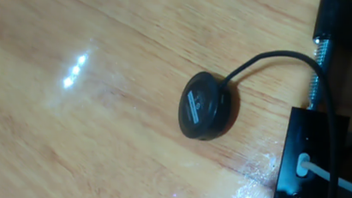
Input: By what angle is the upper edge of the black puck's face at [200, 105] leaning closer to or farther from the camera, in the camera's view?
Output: 16 degrees farther from the camera
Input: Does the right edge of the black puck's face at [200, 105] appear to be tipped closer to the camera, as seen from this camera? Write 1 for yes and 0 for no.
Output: 1
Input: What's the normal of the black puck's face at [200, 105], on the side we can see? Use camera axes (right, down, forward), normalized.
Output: [-0.71, -0.21, -0.68]
